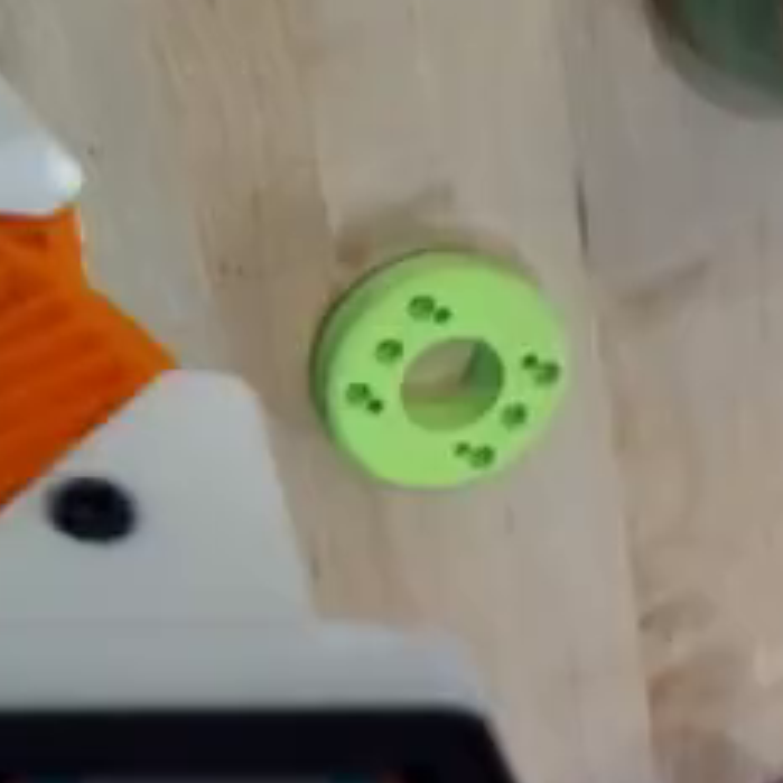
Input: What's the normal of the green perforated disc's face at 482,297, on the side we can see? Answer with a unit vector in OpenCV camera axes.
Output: (0.41, 0.45, -0.79)
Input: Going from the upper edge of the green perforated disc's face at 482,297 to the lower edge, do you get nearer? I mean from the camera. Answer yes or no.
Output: no
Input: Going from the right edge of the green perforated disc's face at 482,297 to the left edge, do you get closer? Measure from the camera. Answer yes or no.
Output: yes
